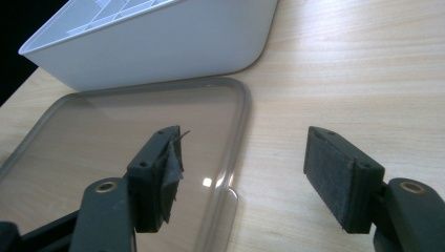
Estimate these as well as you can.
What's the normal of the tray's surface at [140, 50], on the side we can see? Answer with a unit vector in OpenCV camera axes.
(-0.23, 0.87, -0.43)

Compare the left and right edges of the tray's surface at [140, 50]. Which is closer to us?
the right edge

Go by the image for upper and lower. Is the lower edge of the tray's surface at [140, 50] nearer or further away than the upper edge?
further away

